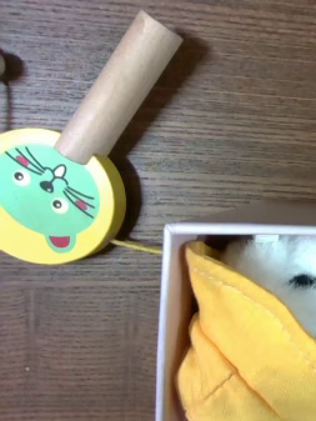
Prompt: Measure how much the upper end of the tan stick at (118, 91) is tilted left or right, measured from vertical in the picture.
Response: 33 degrees right.

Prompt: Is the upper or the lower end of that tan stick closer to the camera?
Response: Upper.

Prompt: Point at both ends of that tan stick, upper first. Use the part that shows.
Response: (162, 23) and (73, 160)

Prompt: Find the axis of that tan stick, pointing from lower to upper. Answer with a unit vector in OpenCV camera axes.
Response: x=0.47, y=-0.80, z=-0.37

